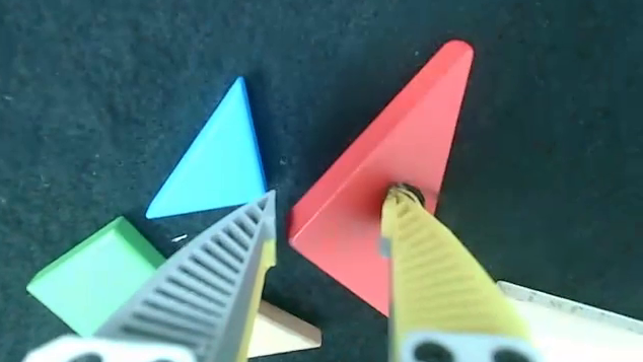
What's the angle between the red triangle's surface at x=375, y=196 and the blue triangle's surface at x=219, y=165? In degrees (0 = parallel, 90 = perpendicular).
4°
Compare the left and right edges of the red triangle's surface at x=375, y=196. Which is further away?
the right edge
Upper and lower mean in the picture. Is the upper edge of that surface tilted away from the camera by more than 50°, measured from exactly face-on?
no
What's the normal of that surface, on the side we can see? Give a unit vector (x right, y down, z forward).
x=0.12, y=0.55, z=-0.82
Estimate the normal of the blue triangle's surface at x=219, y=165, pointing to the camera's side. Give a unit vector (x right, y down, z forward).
x=0.09, y=0.50, z=-0.86
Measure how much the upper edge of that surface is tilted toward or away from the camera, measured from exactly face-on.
29° toward the camera
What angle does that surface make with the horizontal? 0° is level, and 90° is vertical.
3°
